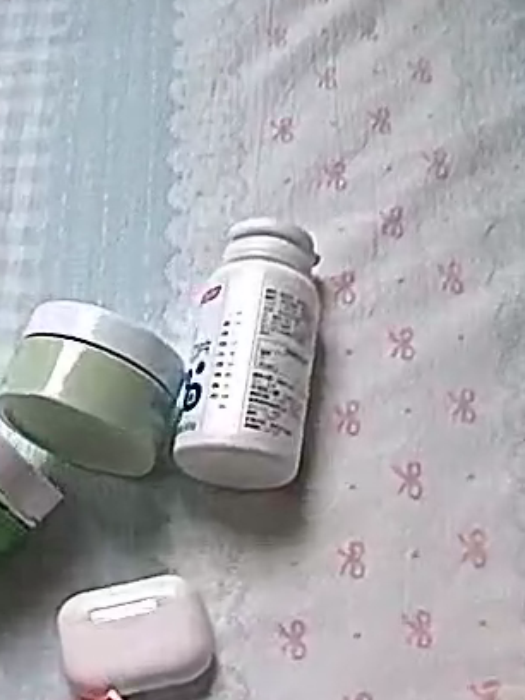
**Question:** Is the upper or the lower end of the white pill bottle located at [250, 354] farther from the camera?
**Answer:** the upper end

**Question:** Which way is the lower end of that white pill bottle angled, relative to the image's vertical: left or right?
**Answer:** left

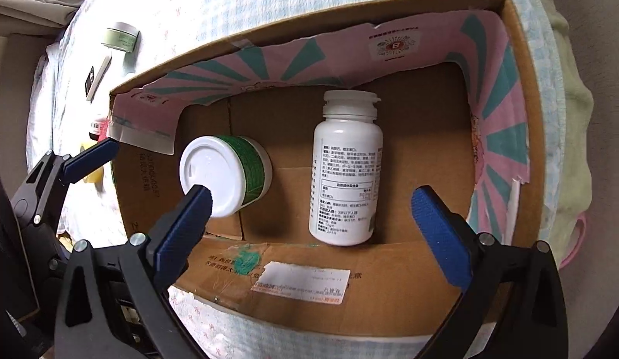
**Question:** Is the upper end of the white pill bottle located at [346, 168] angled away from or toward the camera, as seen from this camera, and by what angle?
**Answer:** 8° toward the camera

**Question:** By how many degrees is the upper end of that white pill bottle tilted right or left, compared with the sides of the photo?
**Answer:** 3° right

